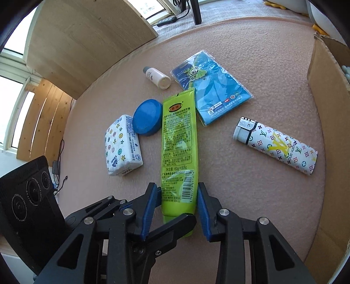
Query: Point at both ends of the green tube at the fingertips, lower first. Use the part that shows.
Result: [179, 222] and [179, 87]
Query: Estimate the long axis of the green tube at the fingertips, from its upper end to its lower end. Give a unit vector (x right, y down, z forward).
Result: [-0.02, 0.94, -0.34]
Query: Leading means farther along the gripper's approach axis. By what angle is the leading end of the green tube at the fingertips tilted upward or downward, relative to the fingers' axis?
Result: up by 59°
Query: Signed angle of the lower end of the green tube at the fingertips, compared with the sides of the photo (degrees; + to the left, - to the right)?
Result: 0
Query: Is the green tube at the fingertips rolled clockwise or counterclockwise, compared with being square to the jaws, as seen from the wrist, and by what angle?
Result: CW by 1°
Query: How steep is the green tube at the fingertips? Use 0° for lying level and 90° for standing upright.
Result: 3°
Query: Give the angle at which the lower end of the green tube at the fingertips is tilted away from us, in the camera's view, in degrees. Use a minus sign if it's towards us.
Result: -19
